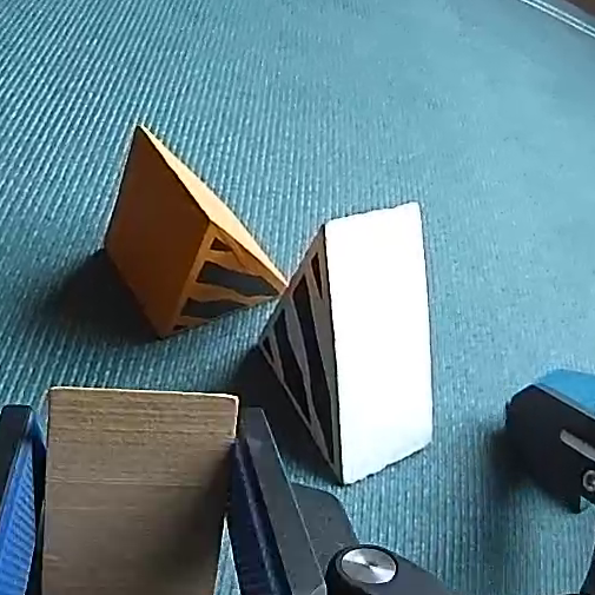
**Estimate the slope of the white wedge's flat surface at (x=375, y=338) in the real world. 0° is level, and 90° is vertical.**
45°

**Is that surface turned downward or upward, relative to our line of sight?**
downward

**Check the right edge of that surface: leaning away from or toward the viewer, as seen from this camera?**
away from the viewer

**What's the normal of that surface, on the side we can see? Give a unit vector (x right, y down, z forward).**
[0.62, 0.12, -0.78]

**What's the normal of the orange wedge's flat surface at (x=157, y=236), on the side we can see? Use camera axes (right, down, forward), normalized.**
[-0.73, 0.28, -0.63]

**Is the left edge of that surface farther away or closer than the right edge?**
farther away

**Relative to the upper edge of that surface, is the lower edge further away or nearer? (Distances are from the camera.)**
further away

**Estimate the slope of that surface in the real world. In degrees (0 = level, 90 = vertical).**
90°

